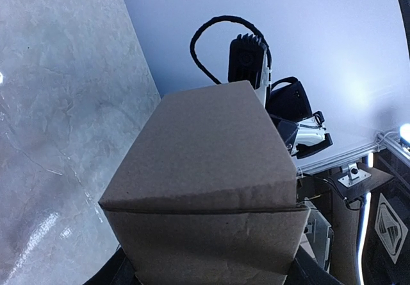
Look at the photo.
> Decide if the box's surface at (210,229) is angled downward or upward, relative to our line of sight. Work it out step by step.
Normal (right, down, forward): (-0.01, 0.39, -0.92)
Result: downward
